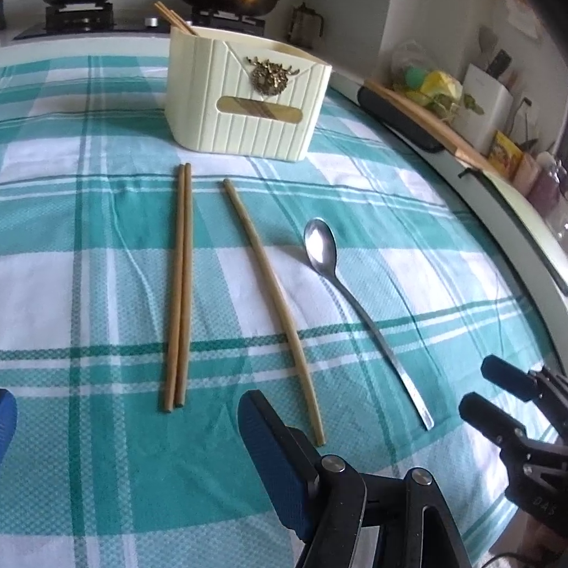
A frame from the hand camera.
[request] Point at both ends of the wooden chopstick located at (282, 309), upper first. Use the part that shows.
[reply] (225, 179) and (322, 445)
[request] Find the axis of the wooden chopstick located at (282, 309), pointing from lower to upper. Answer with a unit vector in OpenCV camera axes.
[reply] [-0.33, -0.76, 0.56]
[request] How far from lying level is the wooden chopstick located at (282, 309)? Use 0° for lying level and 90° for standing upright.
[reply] 0 deg
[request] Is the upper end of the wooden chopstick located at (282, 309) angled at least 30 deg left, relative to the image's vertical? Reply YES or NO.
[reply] NO
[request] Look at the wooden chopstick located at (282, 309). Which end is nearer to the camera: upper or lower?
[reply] lower
